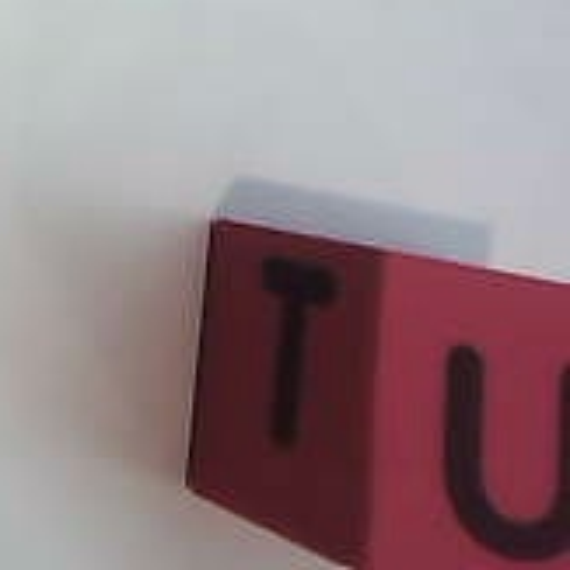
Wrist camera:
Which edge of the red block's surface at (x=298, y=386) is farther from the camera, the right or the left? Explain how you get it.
Normal (right, down, forward): x=-0.84, y=-0.11, z=-0.54
Result: the left edge
